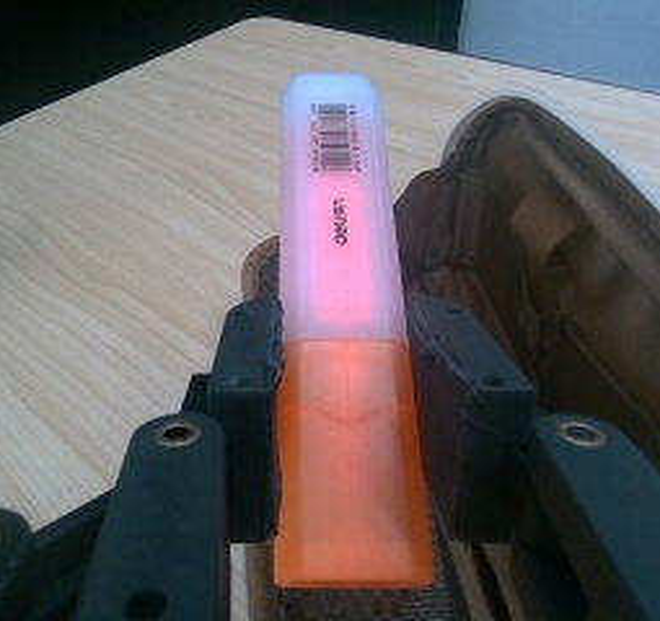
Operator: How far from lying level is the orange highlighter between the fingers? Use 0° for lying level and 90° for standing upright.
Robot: 17°.
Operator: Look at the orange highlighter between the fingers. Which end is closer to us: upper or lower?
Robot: The lower end.
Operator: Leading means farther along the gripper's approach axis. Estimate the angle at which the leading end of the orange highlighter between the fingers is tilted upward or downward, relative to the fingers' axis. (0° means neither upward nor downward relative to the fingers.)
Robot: Upward by 43°.
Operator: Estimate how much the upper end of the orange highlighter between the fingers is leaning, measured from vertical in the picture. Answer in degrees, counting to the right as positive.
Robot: -2
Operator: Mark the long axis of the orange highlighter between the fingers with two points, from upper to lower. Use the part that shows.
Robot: (333,71) and (355,588)
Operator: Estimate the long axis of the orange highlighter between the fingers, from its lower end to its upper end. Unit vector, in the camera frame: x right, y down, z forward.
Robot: x=-0.03, y=-0.88, z=0.48
